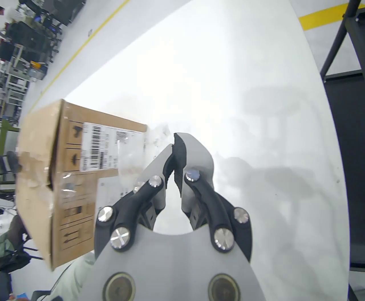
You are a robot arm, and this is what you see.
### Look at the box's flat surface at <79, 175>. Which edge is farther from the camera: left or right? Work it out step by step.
Normal (right, down, forward): [0.86, 0.03, -0.51]
Result: The right edge

